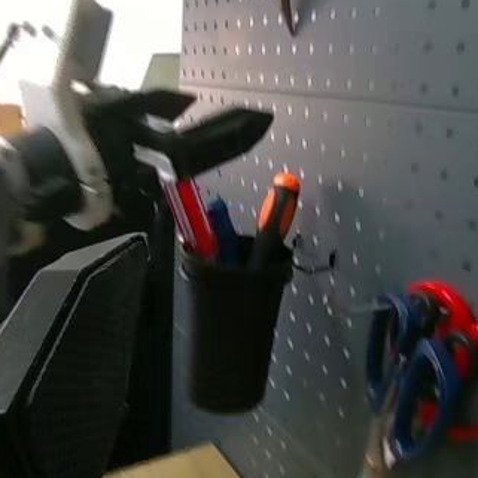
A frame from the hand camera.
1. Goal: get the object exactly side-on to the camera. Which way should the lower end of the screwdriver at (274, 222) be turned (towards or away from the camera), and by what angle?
turn it 1° towards the camera
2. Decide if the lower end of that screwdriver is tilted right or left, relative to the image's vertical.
left
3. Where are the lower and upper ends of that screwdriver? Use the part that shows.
(255, 270) and (293, 175)
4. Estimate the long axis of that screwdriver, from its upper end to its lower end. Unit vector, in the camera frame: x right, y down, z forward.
[-0.37, 0.93, 0.06]
